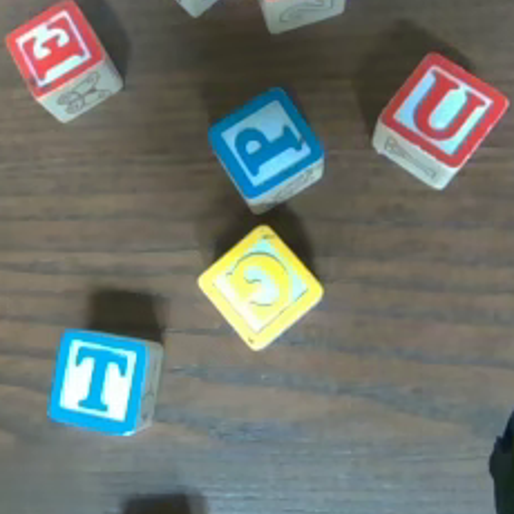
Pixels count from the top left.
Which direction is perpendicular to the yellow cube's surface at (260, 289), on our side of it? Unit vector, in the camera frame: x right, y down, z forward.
[-0.07, -0.11, -0.99]
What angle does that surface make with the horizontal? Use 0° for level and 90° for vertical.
0 deg
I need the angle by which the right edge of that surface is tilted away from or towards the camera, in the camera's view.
4 deg towards the camera
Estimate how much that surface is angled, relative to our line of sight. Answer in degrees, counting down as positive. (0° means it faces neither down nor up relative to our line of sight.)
-4
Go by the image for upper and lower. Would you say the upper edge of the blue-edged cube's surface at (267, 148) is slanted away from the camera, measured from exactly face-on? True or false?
true
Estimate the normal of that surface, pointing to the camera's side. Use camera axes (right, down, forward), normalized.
[-0.08, -0.11, -0.99]
